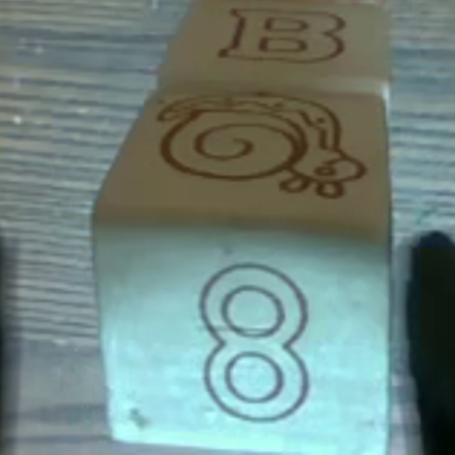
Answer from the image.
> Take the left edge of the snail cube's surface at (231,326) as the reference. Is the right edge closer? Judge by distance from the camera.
Yep
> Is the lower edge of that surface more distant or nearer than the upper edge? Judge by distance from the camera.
More distant
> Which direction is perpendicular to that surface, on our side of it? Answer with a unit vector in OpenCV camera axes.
(-0.16, 0.52, -0.84)
